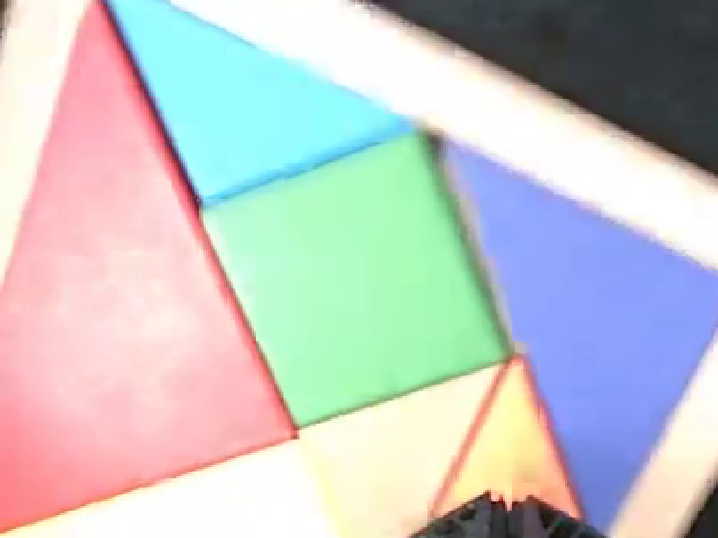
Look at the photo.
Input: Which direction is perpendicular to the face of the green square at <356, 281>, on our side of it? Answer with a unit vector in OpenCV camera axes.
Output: x=-0.27, y=0.11, z=-0.96
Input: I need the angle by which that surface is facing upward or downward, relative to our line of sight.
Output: 7 deg downward
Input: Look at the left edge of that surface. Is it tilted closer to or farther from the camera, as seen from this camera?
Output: farther from the camera
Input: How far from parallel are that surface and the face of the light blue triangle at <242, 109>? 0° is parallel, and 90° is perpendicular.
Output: 0 deg
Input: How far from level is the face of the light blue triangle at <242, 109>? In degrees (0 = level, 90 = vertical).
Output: 0 deg
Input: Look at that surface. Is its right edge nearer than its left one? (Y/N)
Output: Y
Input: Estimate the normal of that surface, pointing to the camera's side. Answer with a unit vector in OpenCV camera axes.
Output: x=-0.27, y=0.10, z=-0.96
